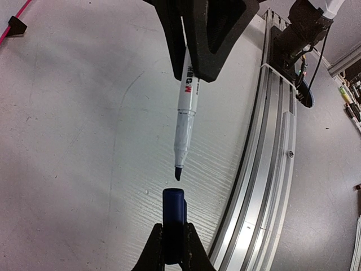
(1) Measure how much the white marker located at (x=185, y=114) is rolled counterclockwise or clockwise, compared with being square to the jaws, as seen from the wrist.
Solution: Clockwise by 7 deg.
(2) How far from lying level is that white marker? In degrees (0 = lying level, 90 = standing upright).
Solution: 19 deg.
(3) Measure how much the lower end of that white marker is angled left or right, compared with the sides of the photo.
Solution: Left by 6 deg.
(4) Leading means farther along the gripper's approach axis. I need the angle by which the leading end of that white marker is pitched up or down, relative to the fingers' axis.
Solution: Up by 60 deg.
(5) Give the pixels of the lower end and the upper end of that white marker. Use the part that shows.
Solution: (x=178, y=180) and (x=191, y=48)
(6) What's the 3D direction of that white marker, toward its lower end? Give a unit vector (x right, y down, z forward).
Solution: [-0.11, 0.99, -0.07]
